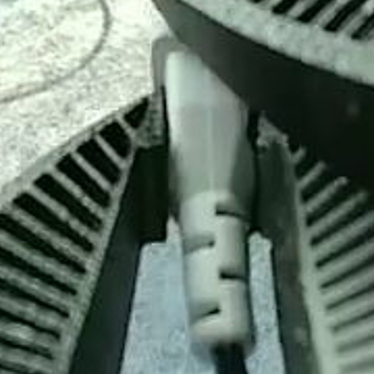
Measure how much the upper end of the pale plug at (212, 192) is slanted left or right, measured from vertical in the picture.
Left by 5°

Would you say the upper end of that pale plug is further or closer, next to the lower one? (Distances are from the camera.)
Further

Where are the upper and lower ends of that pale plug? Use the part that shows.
(198, 46) and (226, 350)

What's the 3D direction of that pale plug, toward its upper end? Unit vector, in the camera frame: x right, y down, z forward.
x=-0.07, y=-0.87, z=0.48

